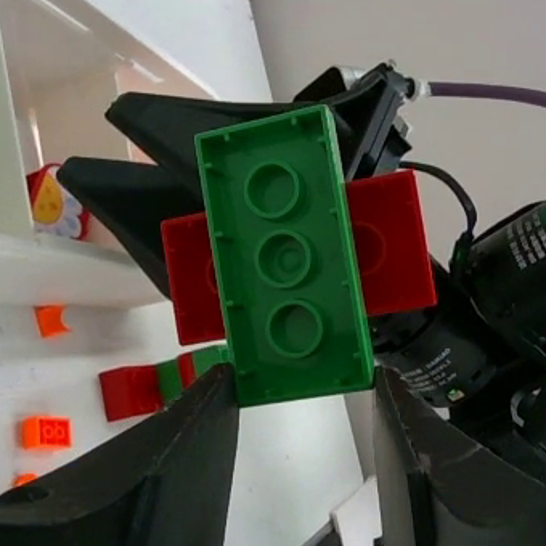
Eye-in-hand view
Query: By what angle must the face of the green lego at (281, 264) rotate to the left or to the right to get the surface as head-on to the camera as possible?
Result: turn it to the right by 14°
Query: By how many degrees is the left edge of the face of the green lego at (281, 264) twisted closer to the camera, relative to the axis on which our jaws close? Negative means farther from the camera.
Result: -9
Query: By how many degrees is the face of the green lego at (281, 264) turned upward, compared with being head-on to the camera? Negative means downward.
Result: 2
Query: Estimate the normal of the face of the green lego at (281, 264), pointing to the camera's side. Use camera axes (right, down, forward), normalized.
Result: x=-0.25, y=-0.02, z=-0.97
